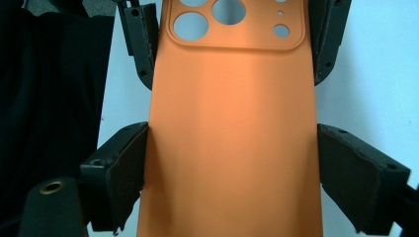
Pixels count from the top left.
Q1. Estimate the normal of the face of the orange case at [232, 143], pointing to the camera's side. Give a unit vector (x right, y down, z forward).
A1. (-0.02, -0.19, -0.98)

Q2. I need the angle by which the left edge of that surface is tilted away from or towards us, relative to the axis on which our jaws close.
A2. away by 2 deg

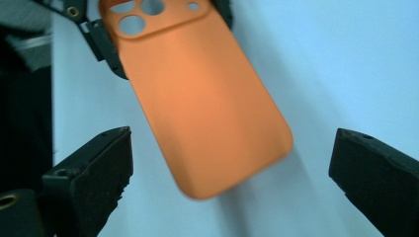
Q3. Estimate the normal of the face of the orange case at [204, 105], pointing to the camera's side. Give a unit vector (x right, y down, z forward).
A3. (0.08, -0.31, -0.95)

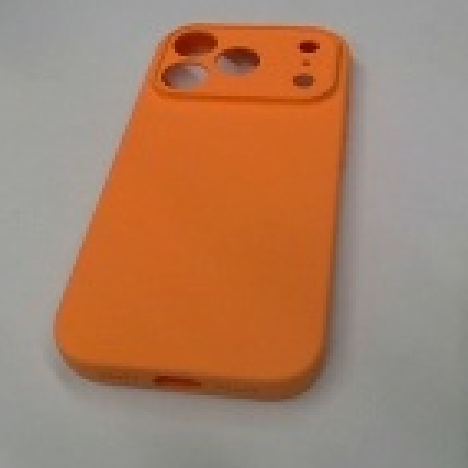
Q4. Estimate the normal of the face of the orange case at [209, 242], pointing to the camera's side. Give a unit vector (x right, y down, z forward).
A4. (-0.09, -0.63, -0.77)

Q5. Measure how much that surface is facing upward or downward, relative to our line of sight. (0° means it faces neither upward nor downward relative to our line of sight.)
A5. up by 39 deg

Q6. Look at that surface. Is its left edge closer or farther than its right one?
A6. farther

